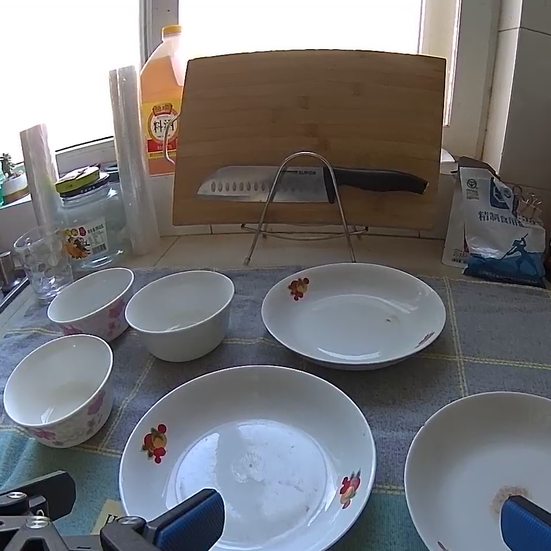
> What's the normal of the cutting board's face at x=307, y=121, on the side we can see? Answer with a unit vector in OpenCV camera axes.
[-0.19, 0.09, -0.98]
